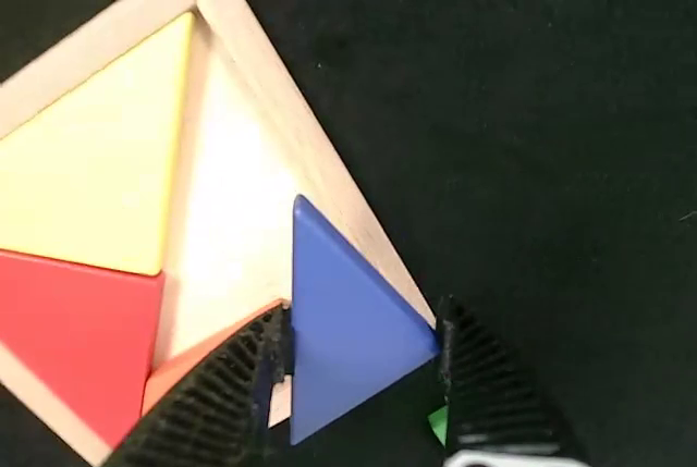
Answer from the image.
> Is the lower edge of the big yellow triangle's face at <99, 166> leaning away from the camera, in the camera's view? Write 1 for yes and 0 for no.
1
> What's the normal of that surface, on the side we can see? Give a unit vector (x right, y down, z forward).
(0.13, 0.31, -0.94)
